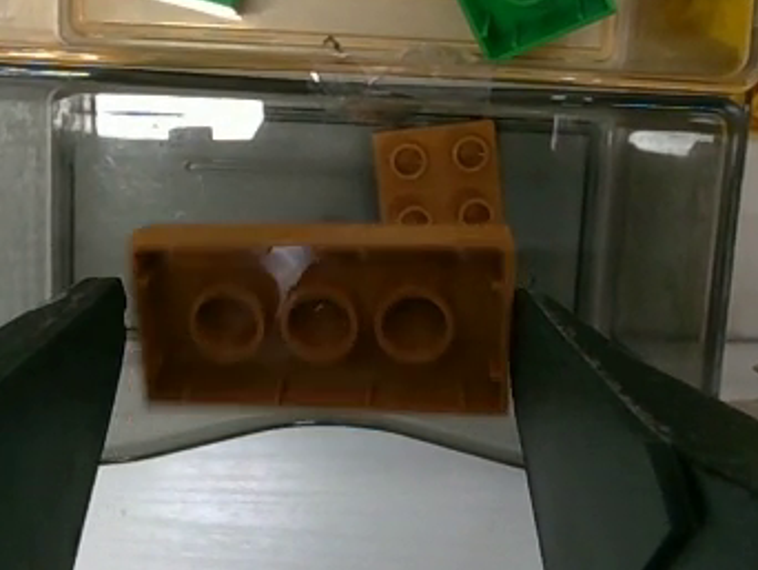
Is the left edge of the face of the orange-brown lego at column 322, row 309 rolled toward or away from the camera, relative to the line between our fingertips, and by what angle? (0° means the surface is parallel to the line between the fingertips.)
toward by 2°
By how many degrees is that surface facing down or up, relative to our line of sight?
down by 27°
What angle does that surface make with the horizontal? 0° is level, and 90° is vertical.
13°
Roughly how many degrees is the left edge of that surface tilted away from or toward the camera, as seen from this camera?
0°
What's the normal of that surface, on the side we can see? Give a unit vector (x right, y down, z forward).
(0.06, 0.44, -0.90)
